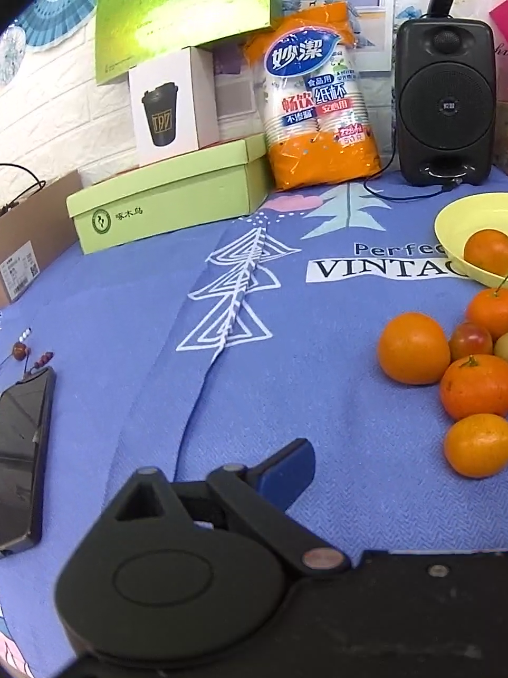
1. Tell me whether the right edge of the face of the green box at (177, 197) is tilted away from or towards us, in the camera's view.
Towards.
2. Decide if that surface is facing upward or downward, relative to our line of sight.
Down.
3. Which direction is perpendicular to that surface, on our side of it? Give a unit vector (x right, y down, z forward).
x=-0.18, y=0.58, z=-0.80
